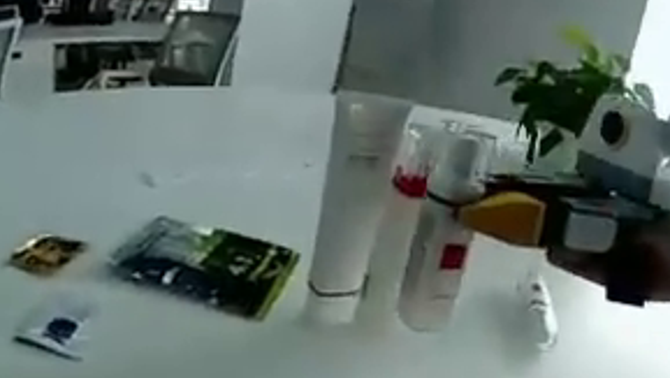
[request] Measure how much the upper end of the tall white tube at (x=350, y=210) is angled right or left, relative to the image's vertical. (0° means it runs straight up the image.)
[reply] right by 12°
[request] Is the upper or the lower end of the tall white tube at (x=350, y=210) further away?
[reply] the lower end
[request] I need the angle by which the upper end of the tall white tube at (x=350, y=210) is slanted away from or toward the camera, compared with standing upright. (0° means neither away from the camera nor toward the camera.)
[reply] away from the camera by 1°
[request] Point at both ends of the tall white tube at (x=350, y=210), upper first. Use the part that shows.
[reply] (x=375, y=95) and (x=325, y=325)
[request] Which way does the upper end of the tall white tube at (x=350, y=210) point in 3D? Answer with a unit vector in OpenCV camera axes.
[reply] (0.19, -0.93, -0.33)
